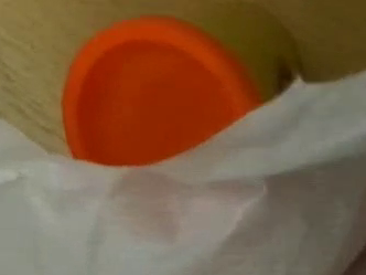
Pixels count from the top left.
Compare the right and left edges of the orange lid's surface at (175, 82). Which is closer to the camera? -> the right edge
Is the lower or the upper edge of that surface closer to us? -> the upper edge
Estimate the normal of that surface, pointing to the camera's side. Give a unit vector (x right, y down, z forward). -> (-0.44, 0.54, -0.72)
